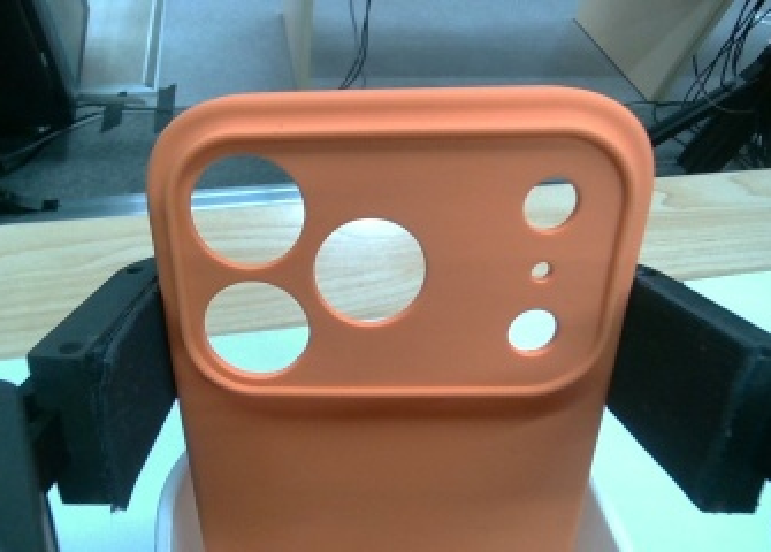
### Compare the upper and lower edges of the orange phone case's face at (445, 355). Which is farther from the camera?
lower

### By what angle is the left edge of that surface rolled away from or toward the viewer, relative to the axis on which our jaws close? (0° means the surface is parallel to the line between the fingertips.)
1 deg away

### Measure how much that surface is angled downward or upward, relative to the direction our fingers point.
5 deg down

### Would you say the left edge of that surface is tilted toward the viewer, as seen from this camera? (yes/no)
yes

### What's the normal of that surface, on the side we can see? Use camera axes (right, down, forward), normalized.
(0.09, 0.38, -0.92)

